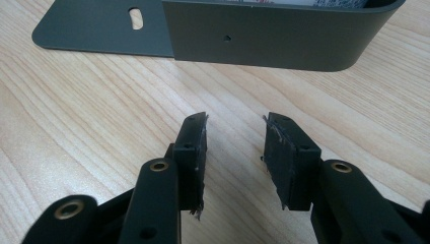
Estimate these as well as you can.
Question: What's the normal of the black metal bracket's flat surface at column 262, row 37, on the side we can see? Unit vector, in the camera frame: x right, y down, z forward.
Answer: [-0.09, 0.88, -0.47]

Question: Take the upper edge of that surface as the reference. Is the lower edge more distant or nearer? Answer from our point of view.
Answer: more distant

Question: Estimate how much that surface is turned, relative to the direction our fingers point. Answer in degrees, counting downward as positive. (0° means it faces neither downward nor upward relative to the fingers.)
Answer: 44

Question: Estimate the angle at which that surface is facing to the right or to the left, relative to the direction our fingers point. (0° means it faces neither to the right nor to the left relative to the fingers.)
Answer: 7° left

